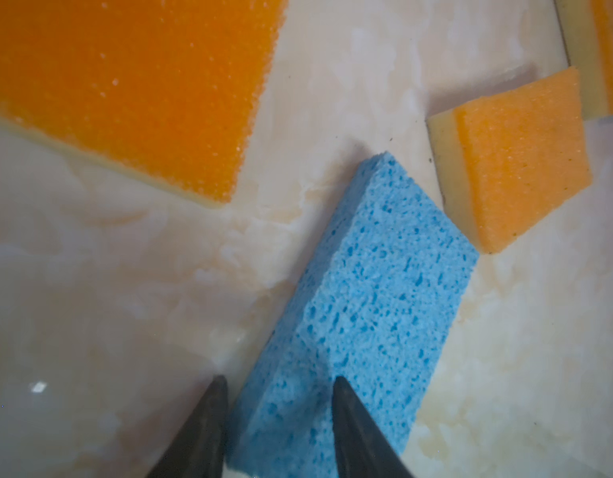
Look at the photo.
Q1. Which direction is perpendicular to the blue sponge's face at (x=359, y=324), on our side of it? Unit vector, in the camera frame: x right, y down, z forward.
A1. x=0.49, y=0.01, z=-0.87

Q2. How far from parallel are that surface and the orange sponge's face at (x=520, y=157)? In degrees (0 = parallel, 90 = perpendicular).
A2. 2°

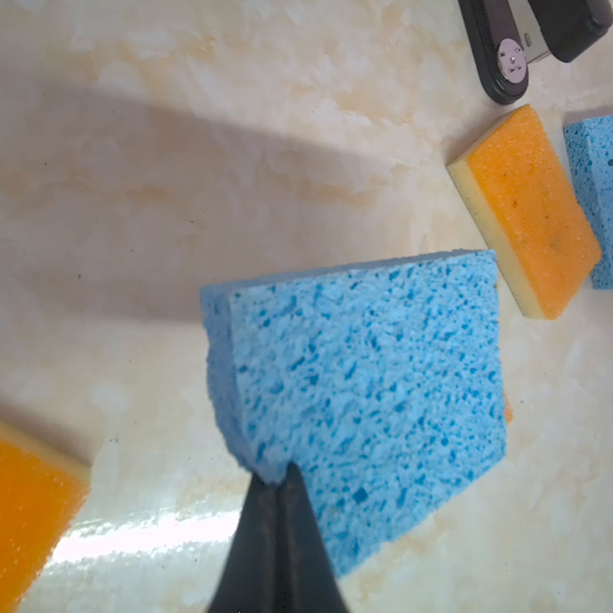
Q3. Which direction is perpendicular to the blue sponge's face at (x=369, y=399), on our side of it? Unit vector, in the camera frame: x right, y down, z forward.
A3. x=0.57, y=0.01, z=-0.82

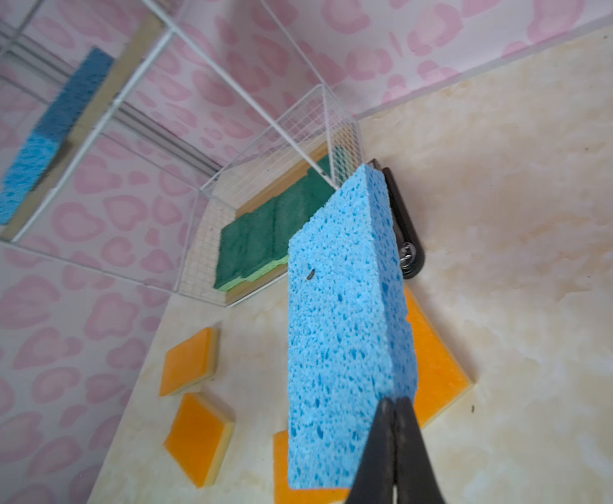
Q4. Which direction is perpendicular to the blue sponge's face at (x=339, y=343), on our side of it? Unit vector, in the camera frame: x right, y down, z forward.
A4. x=-0.87, y=-0.23, z=-0.44

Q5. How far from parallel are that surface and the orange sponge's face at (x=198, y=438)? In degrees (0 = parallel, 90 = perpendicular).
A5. 19°

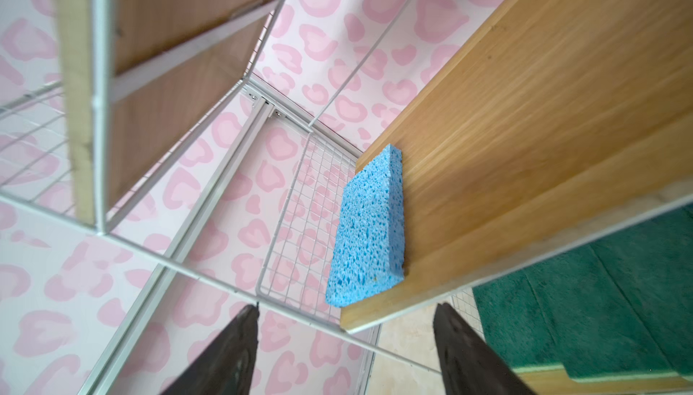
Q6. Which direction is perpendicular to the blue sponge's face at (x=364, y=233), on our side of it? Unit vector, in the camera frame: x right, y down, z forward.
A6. x=-0.81, y=-0.45, z=-0.37

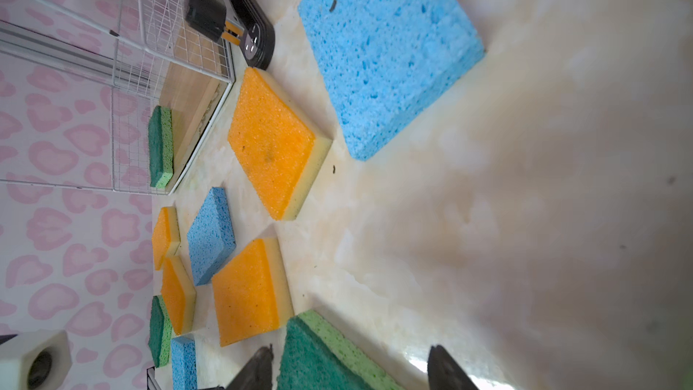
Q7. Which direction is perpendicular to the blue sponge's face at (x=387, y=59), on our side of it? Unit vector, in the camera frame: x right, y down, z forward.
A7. x=-0.68, y=-0.07, z=-0.73

